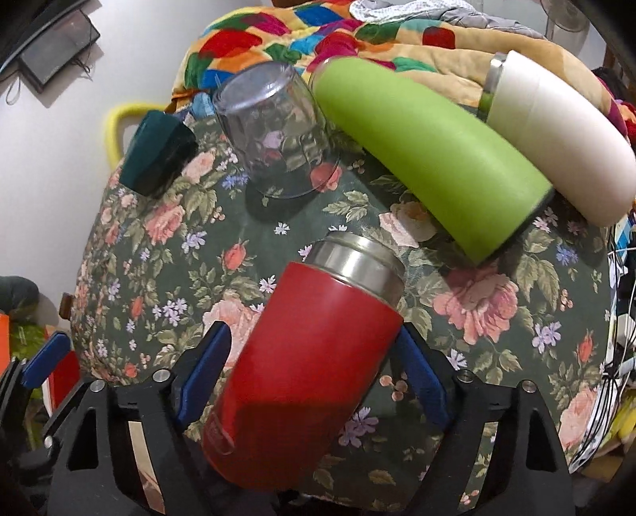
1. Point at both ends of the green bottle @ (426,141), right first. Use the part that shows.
(518,235) and (314,72)
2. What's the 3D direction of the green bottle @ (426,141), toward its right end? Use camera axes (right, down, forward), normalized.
[0.50, 0.77, -0.41]
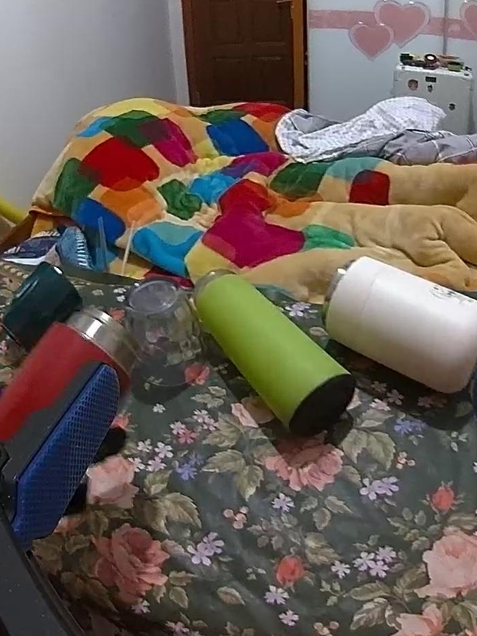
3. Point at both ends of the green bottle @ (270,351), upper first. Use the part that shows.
(205,277) and (337,422)
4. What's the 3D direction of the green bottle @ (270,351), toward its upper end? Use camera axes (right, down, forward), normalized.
[-0.49, -0.56, 0.66]
